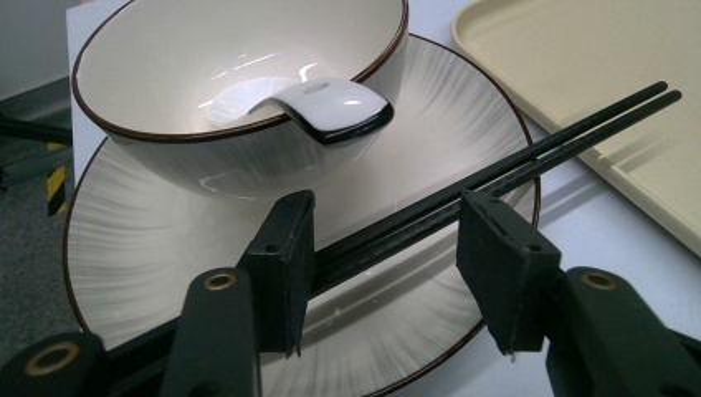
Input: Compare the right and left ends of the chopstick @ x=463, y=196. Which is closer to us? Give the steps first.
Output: Ends: right x=674, y=84; left x=304, y=279
Axis, left to right (right, down, forward): (0.85, -0.40, 0.33)
Result: Left.
